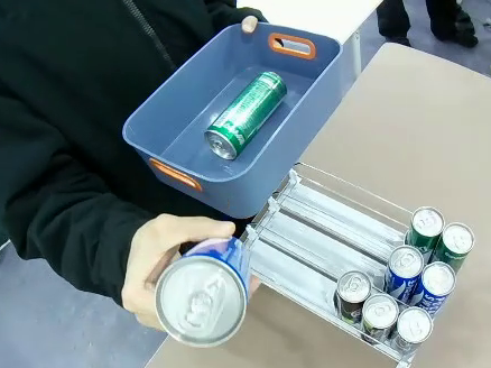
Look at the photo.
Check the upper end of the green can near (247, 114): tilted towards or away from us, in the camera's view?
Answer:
Away
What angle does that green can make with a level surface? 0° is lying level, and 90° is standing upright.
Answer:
2°
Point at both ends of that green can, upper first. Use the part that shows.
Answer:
(281, 77) and (214, 152)
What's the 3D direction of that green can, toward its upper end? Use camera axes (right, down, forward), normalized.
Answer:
x=0.58, y=-0.73, z=0.38
